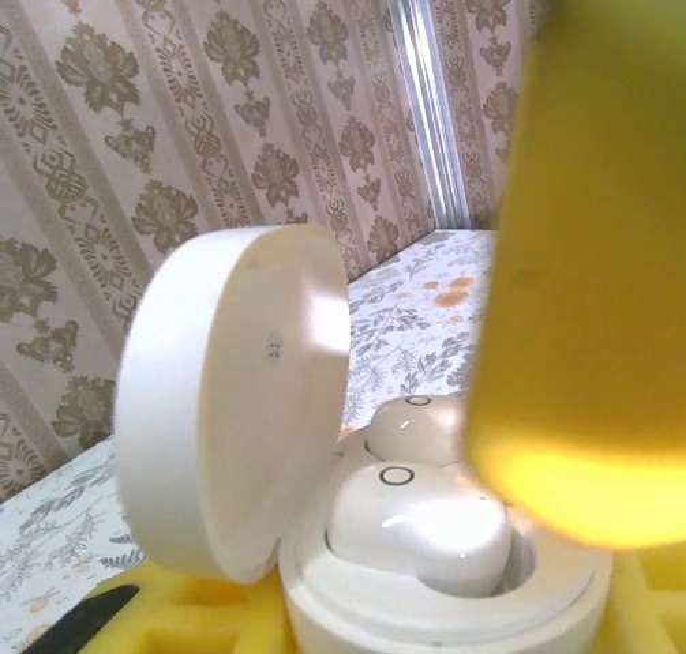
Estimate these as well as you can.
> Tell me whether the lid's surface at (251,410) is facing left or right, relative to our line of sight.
right
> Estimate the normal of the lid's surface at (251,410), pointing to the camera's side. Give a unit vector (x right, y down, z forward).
(0.98, 0.00, -0.22)
